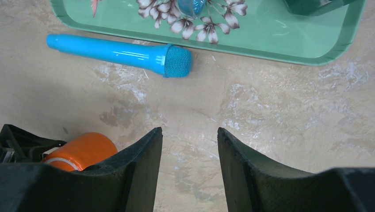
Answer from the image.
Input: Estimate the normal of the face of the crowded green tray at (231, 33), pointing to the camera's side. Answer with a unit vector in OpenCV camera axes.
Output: x=-0.15, y=0.19, z=-0.97
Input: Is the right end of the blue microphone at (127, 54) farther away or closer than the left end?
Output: closer
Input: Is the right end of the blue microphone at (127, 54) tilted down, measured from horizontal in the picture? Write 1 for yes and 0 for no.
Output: 1
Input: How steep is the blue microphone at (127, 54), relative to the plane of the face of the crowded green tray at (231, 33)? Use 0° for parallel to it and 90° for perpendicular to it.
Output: 6°
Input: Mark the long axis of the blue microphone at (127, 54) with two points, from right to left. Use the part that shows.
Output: (191, 66) and (46, 39)
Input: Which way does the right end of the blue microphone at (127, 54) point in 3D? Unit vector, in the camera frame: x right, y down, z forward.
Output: x=0.95, y=0.22, z=-0.21
